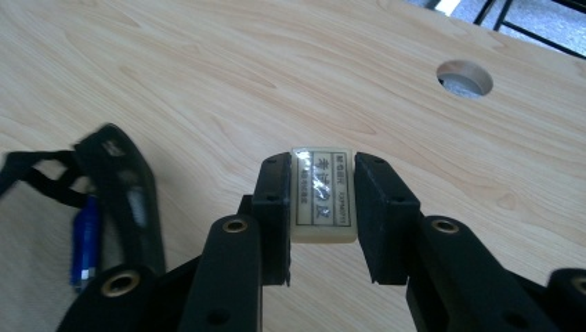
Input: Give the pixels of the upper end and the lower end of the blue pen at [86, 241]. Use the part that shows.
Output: [90, 195] and [81, 291]
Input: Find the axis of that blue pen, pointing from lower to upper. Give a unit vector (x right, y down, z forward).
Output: x=-0.24, y=-0.84, z=0.48
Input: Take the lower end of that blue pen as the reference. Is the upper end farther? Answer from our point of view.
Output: yes
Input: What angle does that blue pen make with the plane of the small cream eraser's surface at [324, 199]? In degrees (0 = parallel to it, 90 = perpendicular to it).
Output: 3 degrees
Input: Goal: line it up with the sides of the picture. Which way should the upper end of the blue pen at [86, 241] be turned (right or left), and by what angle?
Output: turn it 6 degrees left
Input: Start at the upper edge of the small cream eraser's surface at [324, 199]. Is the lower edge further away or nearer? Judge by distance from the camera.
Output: nearer
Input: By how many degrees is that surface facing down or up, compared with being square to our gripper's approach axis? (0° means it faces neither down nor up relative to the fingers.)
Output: 45 degrees up
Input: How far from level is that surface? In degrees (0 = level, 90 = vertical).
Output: 4 degrees
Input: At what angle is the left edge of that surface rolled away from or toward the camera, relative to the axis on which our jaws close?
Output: 1 degree away
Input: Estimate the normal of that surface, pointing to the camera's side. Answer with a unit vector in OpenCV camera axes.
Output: x=-0.01, y=-0.45, z=-0.89
